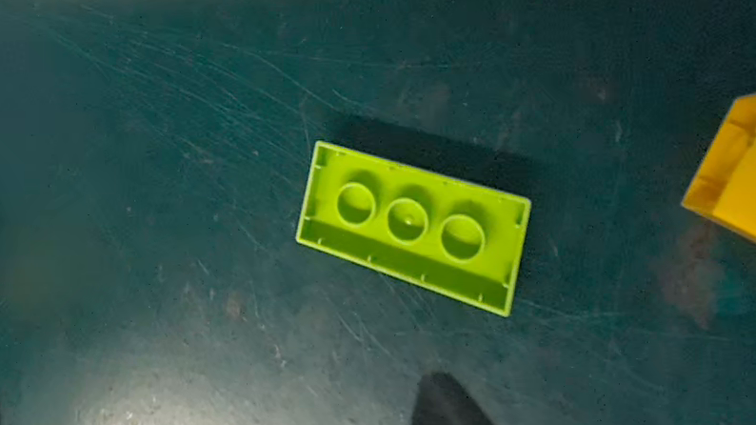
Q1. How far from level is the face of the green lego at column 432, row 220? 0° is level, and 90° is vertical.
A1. 6°

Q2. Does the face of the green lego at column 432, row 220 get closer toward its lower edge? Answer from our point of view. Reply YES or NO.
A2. NO

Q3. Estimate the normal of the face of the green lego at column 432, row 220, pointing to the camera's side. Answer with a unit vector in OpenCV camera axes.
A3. [-0.16, 0.14, -0.98]

